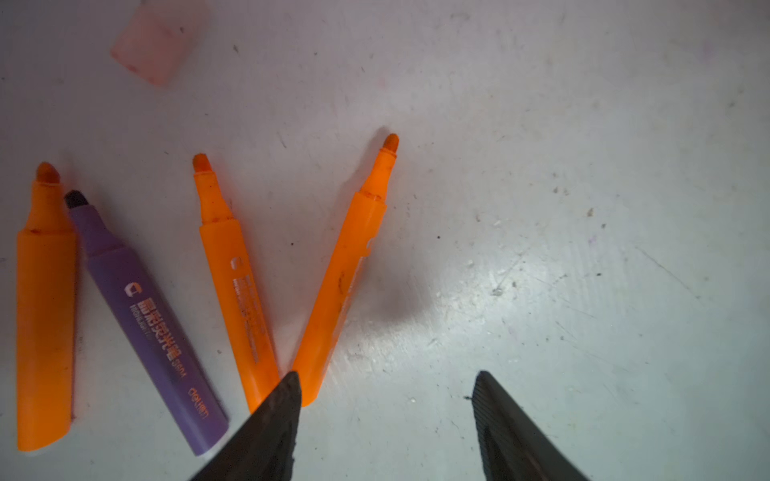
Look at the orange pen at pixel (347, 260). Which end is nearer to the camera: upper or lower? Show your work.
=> Ends: upper (393, 133); lower (296, 403)
Axis, lower to upper (right, down, forward): (0.37, -0.92, -0.16)
Result: the upper end
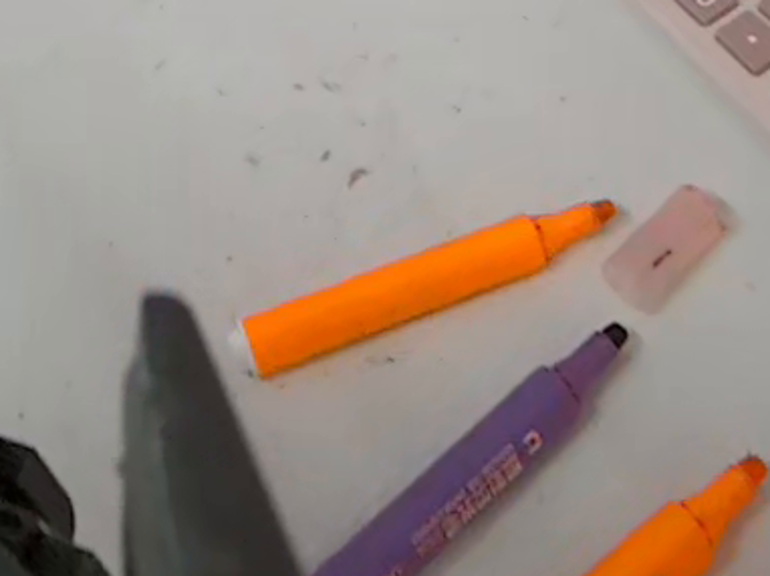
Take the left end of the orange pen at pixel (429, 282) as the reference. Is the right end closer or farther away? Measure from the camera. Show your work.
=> Ends: right (616, 209); left (247, 353)
Axis, left to right (right, down, forward): (0.92, -0.36, 0.13)
Result: farther away
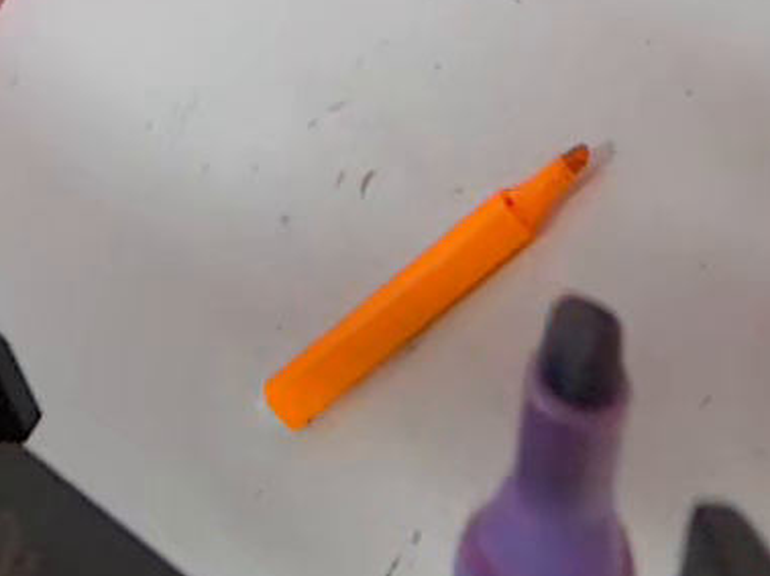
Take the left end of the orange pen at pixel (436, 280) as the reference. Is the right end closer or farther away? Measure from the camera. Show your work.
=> Ends: right (591, 151); left (275, 414)
Axis, left to right (right, down, forward): (0.73, -0.55, -0.40)
Result: closer
